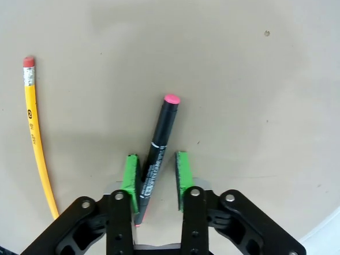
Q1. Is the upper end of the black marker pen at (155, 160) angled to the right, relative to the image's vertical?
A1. yep

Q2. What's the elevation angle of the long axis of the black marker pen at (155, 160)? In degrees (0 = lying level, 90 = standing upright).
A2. 1 degree

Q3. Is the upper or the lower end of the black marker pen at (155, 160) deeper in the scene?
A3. lower

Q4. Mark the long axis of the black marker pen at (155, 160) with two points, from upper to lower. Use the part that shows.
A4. (172, 94) and (137, 225)

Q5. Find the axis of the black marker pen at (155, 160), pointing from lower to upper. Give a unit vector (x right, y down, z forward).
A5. x=0.23, y=-0.83, z=-0.51

